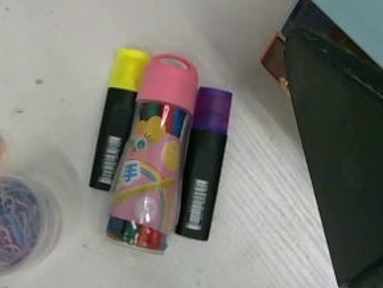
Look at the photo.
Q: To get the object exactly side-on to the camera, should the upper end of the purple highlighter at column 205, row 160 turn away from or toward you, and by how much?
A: turn it 4 deg toward me
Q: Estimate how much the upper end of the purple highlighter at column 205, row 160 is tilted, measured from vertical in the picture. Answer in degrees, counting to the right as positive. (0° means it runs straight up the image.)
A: 10
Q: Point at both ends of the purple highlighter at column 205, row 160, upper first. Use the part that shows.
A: column 218, row 88 and column 191, row 238
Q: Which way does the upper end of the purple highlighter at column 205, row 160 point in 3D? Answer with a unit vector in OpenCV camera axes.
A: x=0.20, y=-0.98, z=0.10
